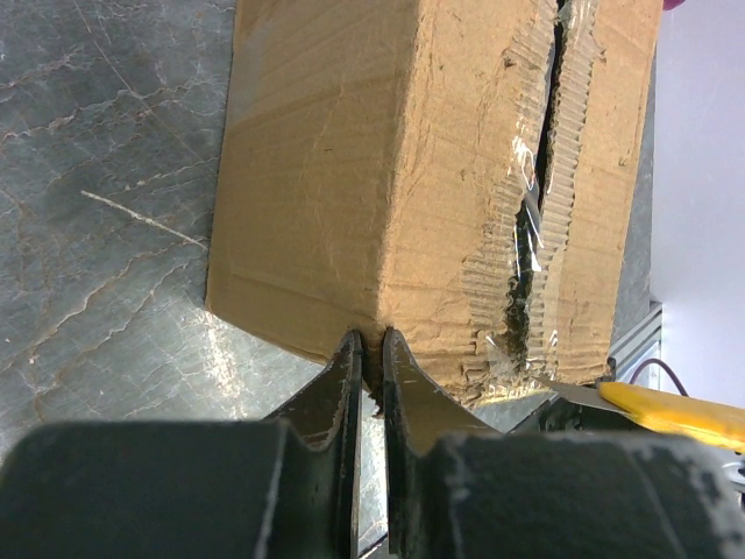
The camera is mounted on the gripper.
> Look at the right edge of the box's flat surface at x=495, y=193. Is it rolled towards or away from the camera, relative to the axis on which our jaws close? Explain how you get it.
Normal (right, down, forward): [0.61, 0.13, -0.78]
Line between the fingertips: [1.00, -0.01, -0.01]
Result: Away.
